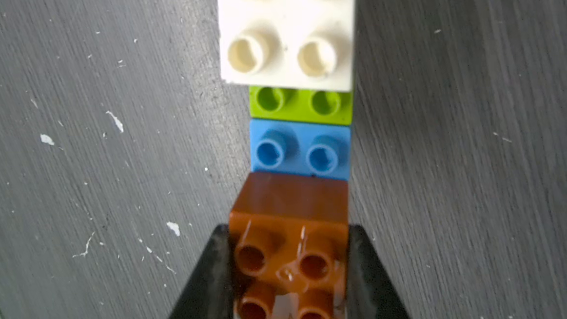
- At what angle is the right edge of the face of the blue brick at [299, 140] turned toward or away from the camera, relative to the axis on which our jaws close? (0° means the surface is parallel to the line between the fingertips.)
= 7° toward.
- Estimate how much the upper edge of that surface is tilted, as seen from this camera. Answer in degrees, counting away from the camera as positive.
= -30
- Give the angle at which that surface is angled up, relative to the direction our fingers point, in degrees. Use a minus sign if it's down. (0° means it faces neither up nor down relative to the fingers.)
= 10
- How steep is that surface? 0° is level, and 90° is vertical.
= 6°.
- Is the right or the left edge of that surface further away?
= Left.
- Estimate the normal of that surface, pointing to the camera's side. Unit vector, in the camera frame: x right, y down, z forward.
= x=-0.19, y=0.53, z=-0.82
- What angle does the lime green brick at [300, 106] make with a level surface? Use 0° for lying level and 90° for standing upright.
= 7°.
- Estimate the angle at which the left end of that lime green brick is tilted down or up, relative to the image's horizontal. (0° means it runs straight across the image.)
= 7° up.
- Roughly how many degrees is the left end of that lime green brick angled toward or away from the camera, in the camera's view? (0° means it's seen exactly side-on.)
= 5° away.
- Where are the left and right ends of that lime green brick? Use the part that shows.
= [248, 100] and [352, 112]
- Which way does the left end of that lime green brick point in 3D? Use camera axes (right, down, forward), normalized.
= x=-0.99, y=-0.12, z=0.11
